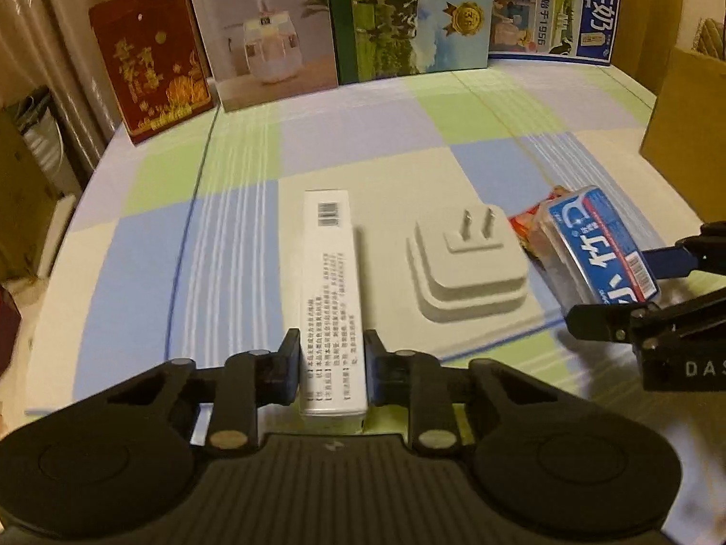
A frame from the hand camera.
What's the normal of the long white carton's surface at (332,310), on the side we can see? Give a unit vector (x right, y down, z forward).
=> (0.06, -0.62, -0.78)
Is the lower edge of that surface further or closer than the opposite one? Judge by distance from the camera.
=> closer
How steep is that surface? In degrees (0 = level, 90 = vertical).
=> 6 degrees
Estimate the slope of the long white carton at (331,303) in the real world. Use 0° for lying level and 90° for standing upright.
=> 2 degrees
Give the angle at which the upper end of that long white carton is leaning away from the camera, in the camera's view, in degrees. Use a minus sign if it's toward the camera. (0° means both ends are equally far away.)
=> 38
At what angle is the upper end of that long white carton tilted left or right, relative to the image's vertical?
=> 2 degrees left
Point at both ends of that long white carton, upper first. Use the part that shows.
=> (326,189) and (335,417)
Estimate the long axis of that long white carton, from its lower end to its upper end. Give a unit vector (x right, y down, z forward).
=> (-0.09, -0.78, 0.62)
